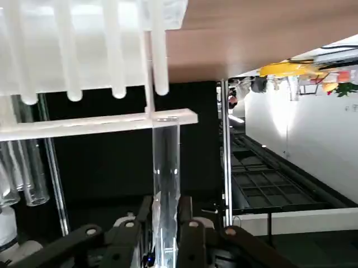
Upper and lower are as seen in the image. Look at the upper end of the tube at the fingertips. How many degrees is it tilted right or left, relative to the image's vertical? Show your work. Ends: upper column 167, row 118; lower column 164, row 267
Result: 1° right
